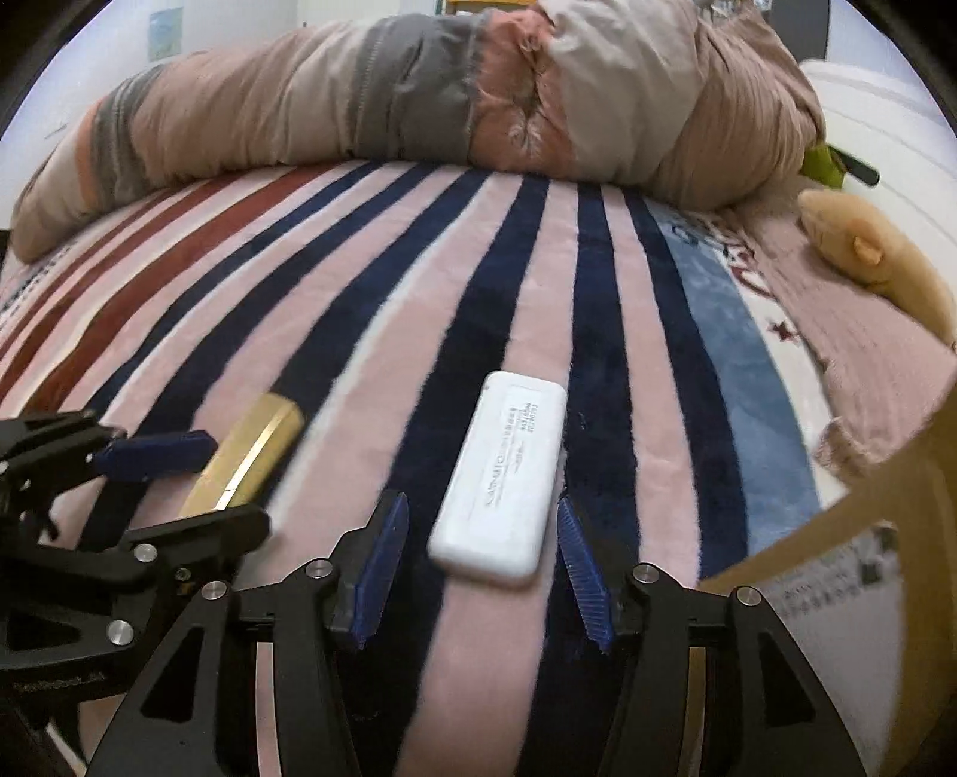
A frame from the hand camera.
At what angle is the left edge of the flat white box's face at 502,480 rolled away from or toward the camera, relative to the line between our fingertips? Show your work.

Normal (right, down, forward): (0.03, -0.66, -0.75)
Line between the fingertips: (1.00, 0.00, 0.01)
Result: 1° toward

